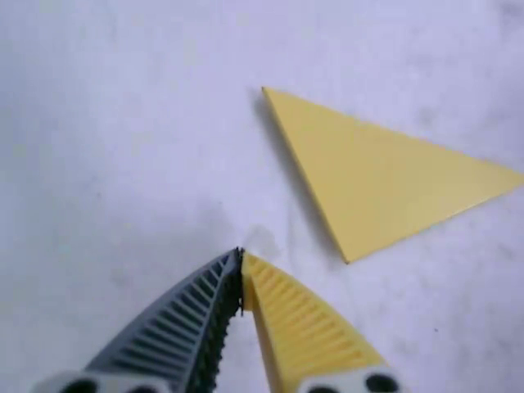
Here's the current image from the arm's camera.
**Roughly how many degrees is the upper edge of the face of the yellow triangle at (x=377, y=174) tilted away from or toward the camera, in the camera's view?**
Away by 5 degrees.

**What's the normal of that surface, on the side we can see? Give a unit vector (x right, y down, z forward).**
[-0.02, -0.03, -1.00]

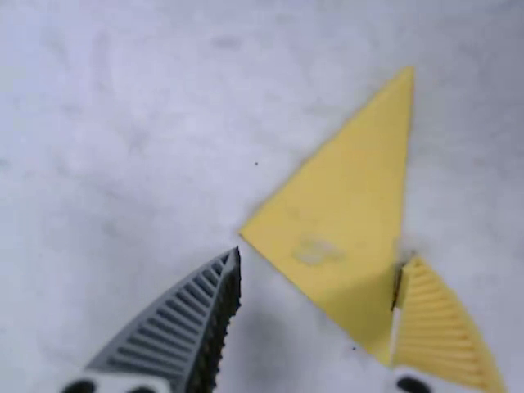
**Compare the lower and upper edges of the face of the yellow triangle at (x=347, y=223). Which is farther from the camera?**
Lower.

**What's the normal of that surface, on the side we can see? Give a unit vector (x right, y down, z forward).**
[-0.17, 0.25, -0.95]

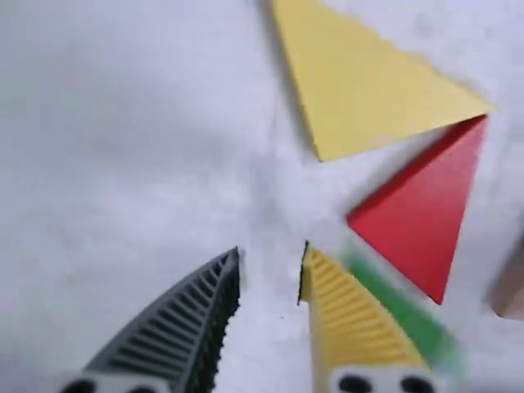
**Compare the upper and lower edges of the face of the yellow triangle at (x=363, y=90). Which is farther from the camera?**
Lower.

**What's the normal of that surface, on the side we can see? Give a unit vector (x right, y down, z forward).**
[0.00, 0.40, -0.92]

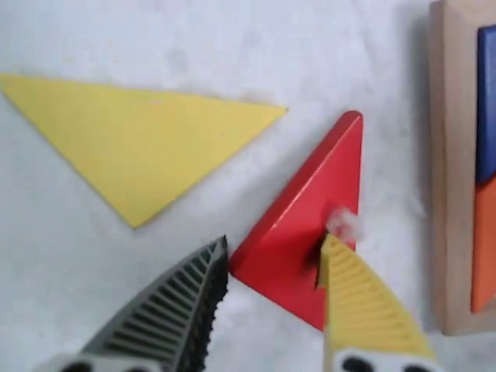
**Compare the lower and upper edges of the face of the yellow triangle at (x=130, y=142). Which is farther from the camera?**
Lower.

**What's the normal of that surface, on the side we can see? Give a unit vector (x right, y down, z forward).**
[0.00, 0.28, -0.96]

